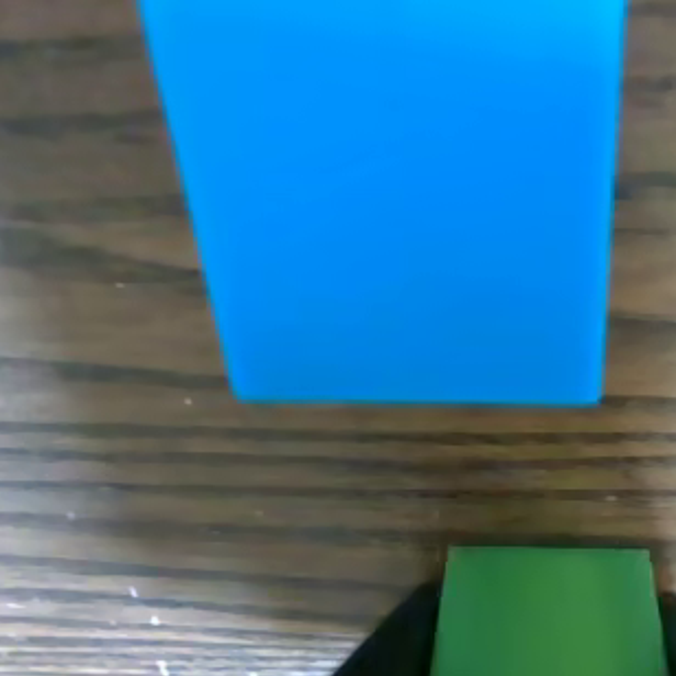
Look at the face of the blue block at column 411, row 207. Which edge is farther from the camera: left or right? Left.
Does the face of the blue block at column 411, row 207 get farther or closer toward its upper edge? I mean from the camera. Closer.
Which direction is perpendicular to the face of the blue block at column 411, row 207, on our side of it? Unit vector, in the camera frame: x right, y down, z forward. x=-0.23, y=0.46, z=-0.86
